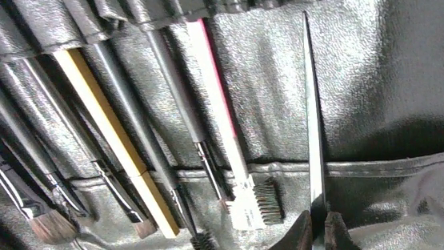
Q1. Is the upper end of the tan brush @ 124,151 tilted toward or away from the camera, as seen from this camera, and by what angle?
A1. Toward the camera by 18°.

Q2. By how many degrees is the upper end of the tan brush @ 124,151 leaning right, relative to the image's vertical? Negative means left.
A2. -30

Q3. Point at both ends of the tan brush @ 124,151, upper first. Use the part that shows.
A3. 65,50 and 174,237

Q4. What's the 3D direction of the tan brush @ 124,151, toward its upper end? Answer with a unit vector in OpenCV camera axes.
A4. x=-0.33, y=-0.89, z=-0.31

